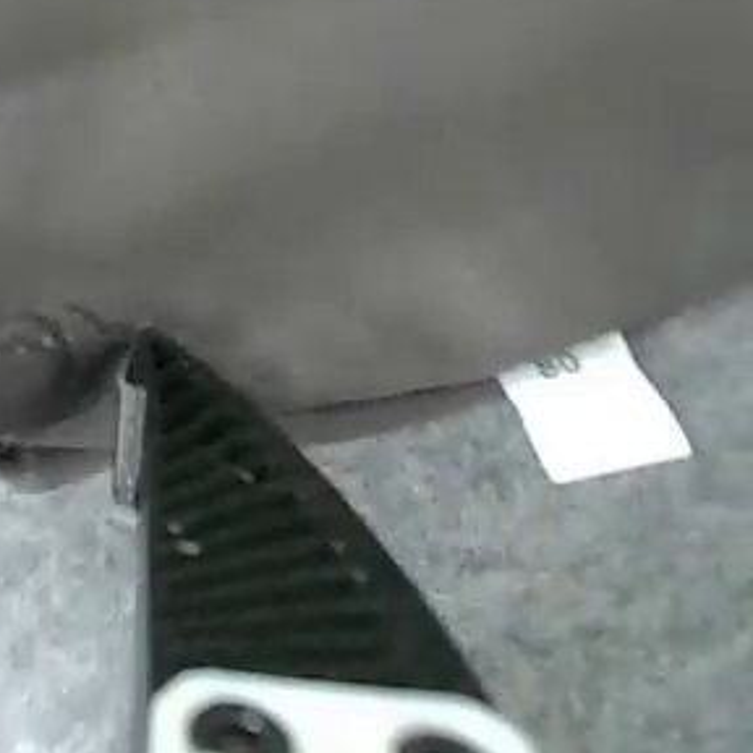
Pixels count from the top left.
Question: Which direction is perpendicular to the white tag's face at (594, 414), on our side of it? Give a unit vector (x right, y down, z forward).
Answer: x=0.27, y=0.29, z=-0.92

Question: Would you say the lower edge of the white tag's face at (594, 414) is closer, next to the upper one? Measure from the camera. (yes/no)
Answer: no

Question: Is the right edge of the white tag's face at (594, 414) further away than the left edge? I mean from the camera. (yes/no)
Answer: yes

